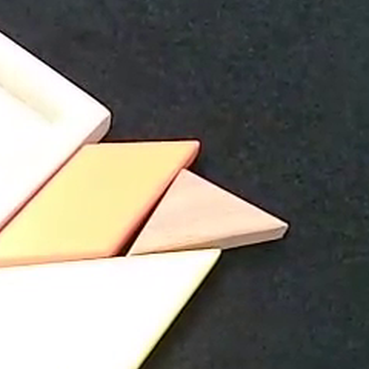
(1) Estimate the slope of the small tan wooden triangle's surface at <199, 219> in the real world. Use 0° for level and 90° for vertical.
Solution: 0 degrees
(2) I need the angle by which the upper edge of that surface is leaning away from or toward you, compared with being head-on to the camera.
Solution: away from me by 29 degrees
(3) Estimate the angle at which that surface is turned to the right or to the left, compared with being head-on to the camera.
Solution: to the right by 16 degrees
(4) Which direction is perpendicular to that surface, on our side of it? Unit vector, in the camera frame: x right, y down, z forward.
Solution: x=0.23, y=-0.50, z=-0.83
